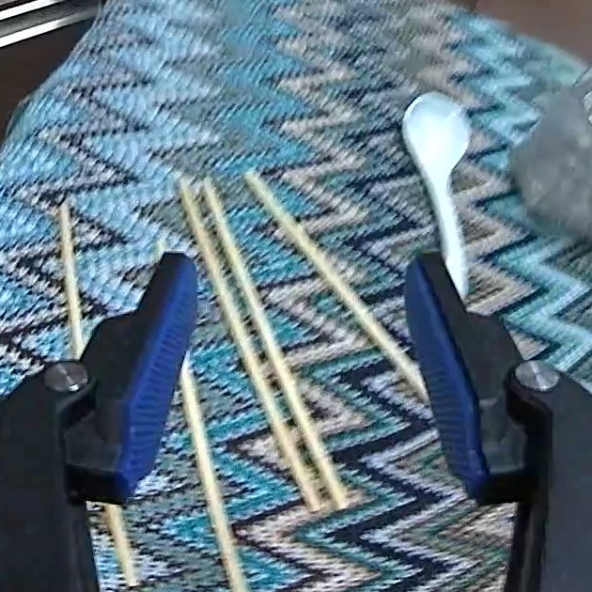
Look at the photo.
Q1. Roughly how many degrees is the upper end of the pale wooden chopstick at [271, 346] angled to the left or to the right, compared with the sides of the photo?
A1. Left by 23 degrees.

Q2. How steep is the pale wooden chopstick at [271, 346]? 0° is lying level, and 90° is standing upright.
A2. 1 degree.

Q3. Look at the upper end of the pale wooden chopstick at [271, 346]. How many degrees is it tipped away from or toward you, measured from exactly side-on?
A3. Away by 12 degrees.

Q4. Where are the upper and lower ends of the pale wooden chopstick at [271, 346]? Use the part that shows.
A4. [205, 179] and [344, 508]

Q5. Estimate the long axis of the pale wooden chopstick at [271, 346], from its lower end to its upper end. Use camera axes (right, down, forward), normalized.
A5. (-0.39, -0.89, 0.26)

